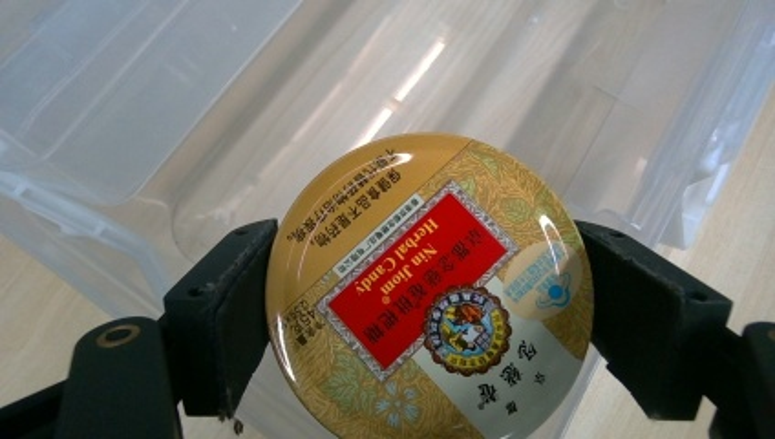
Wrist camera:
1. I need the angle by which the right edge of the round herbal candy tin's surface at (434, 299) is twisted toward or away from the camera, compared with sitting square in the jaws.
1° away
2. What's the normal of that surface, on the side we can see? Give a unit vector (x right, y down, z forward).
x=0.03, y=-0.14, z=-0.99
